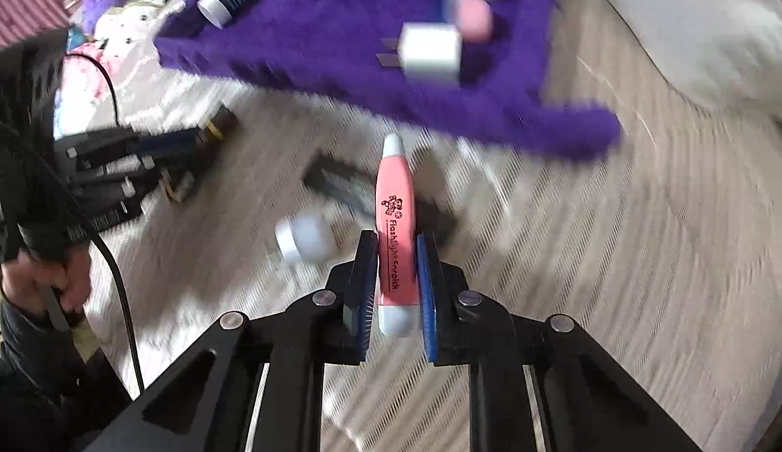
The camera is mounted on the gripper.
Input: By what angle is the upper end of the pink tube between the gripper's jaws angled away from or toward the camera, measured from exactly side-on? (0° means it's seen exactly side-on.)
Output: 0 deg.
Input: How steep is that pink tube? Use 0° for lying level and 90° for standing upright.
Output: 8 deg.
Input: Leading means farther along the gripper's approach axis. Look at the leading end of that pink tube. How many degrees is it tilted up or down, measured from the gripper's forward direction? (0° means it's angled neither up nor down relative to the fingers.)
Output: 61 deg up.
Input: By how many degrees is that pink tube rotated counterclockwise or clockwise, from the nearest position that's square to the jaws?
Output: 1 deg counterclockwise.
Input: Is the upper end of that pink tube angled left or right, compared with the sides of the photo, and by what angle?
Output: 1 deg left.
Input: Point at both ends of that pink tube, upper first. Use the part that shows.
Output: (395, 134) and (398, 337)
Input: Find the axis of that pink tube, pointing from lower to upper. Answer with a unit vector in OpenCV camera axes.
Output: x=-0.01, y=-1.00, z=0.04
